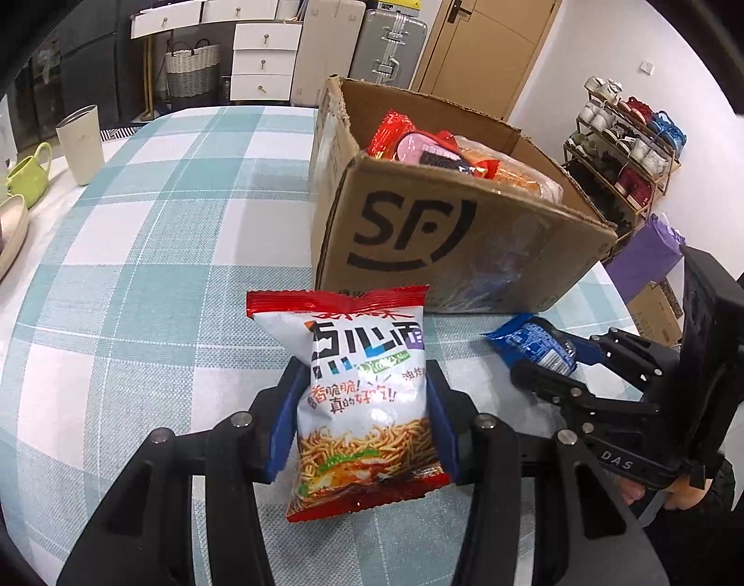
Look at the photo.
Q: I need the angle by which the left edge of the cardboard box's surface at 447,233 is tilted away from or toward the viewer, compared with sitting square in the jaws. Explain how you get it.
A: Normal (right, down, forward): (0.14, 0.80, -0.58)
Line between the fingertips: (1.00, 0.01, 0.04)
Result: Toward the viewer by 7 degrees
